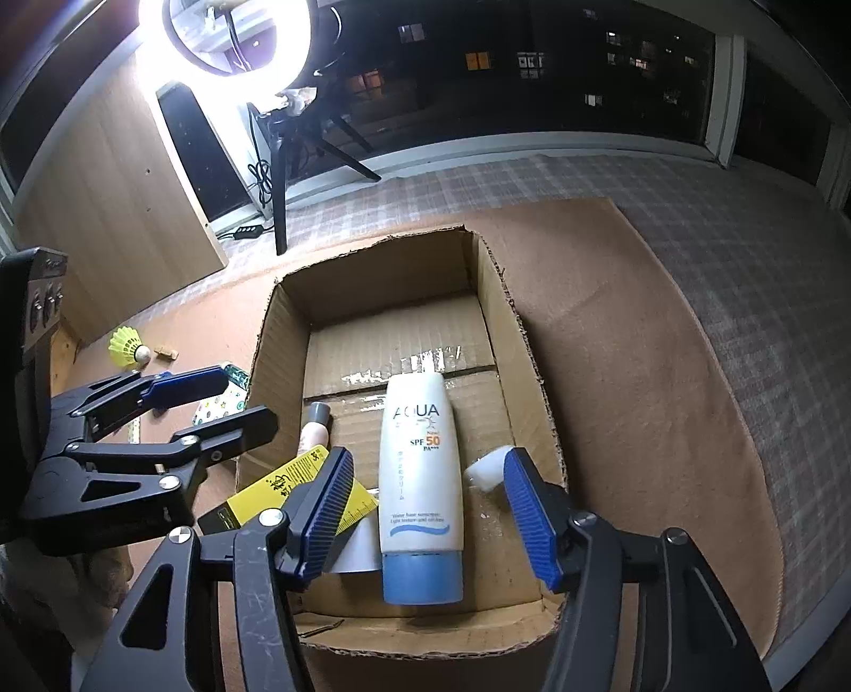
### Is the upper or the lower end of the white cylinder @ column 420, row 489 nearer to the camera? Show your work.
Ends: upper column 413, row 373; lower column 427, row 604
Axis, lower to upper (right, down, forward): [-0.06, -0.78, 0.63]
Result: lower

